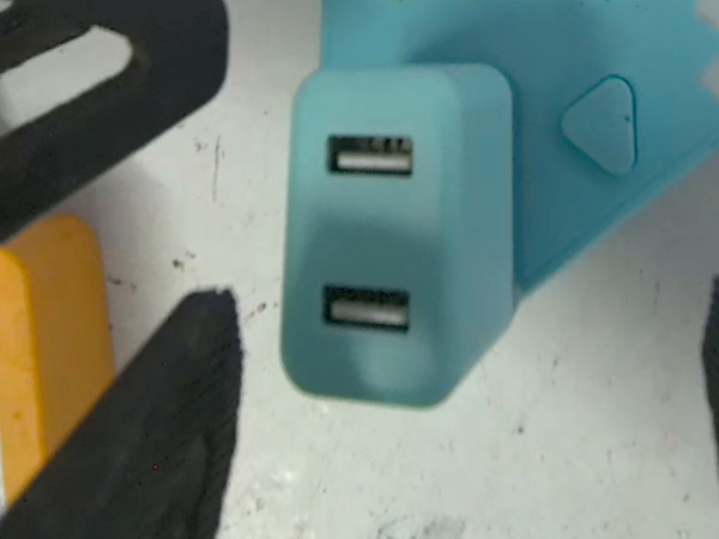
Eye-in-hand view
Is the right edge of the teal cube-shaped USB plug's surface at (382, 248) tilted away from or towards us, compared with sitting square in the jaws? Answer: towards
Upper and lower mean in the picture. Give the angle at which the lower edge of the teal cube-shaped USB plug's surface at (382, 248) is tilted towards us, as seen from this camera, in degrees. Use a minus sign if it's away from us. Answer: -11
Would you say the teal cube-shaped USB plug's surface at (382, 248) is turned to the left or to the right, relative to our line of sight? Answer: left
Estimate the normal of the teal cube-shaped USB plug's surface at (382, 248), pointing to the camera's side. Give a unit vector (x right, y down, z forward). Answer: (-0.29, 0.20, -0.94)
